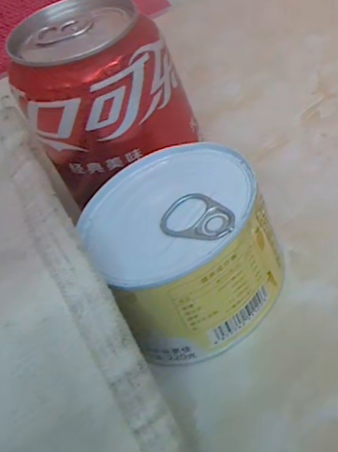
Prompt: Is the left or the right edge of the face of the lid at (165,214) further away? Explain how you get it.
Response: Normal (right, down, forward): [-0.30, -0.61, -0.73]
Result: Left.

